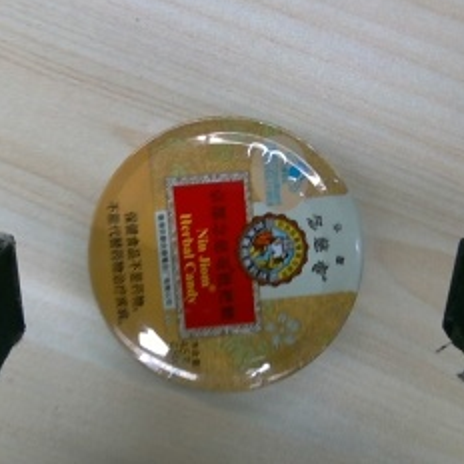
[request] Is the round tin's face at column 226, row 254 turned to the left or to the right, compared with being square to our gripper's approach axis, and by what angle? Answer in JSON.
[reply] {"direction": "right", "degrees": 1}
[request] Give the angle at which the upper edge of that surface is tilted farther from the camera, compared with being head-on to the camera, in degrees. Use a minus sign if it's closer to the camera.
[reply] -5
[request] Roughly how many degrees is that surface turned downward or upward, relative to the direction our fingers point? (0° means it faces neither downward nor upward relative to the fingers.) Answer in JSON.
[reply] {"direction": "up", "degrees": 16}
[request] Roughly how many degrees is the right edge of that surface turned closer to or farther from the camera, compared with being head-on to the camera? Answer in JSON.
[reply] {"direction": "farther", "degrees": 6}
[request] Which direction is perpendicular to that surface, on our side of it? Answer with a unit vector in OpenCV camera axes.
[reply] x=0.12, y=0.03, z=-0.99
